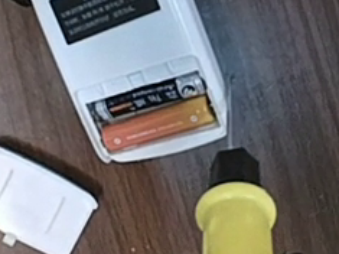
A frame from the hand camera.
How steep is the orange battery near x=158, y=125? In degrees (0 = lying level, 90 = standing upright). 21°
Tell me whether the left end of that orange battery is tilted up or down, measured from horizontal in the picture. down
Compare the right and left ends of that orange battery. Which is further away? the left end
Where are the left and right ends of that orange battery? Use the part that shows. x=103, y=141 and x=212, y=108
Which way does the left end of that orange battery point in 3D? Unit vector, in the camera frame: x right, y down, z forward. (-0.92, 0.28, 0.28)
